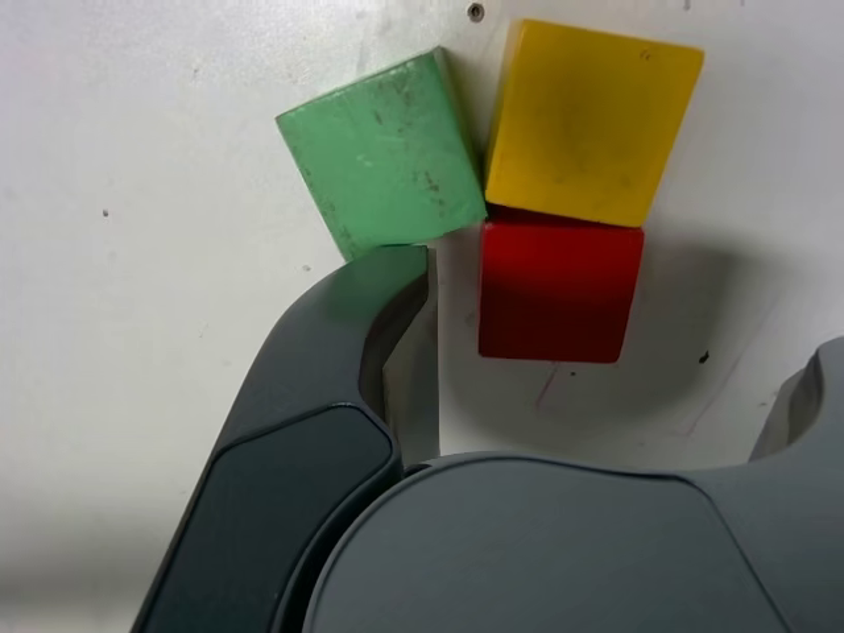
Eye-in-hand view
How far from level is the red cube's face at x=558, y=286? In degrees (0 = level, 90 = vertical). 4°
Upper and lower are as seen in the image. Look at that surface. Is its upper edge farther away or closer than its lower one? closer
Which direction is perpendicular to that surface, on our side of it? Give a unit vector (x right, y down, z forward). x=-0.09, y=0.43, z=-0.90
